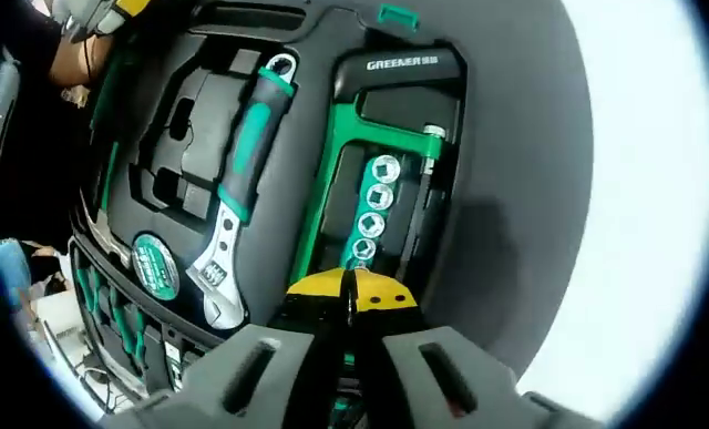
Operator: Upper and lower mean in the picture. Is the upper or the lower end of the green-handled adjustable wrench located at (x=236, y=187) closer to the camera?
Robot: the upper end
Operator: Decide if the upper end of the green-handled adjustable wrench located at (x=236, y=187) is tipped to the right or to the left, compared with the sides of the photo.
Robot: to the right
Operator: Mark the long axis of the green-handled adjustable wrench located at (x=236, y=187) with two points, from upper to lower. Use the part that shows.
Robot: (x=288, y=54) and (x=210, y=327)
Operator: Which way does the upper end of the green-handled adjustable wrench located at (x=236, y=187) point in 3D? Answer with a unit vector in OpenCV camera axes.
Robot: [0.30, -0.95, -0.09]
